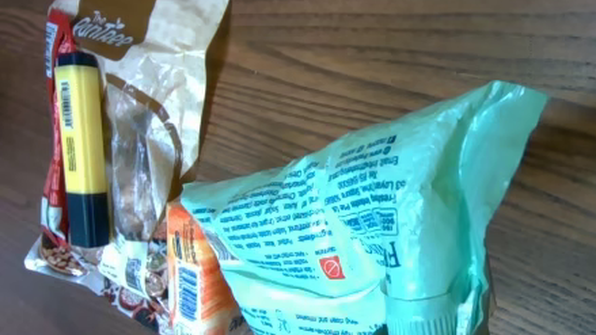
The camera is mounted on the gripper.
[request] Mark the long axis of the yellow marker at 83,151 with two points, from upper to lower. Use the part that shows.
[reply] 73,51 and 92,247
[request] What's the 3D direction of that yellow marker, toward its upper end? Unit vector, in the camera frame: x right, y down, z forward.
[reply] [-0.02, -1.00, -0.07]
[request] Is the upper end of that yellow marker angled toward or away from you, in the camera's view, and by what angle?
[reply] toward me by 2°
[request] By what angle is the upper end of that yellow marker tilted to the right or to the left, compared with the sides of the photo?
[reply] to the left by 5°
